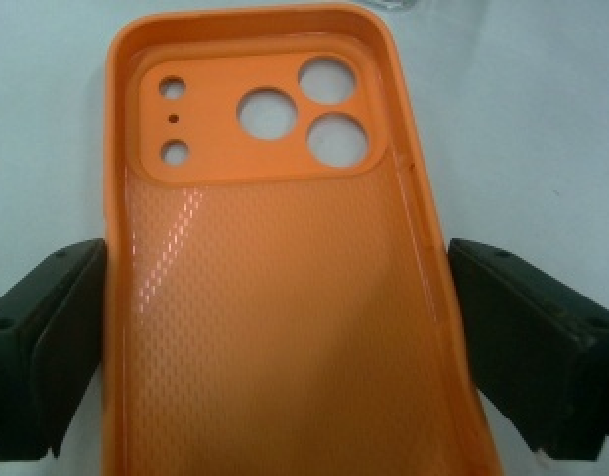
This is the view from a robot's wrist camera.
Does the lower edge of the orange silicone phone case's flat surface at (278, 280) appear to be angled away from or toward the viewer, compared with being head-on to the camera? toward
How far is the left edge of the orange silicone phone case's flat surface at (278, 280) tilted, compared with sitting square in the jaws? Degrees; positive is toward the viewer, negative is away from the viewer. 0
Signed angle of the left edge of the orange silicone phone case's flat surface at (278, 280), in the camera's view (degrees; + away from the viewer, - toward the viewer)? -6
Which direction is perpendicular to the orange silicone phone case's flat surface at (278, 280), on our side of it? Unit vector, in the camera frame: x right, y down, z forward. x=0.15, y=-0.30, z=-0.94
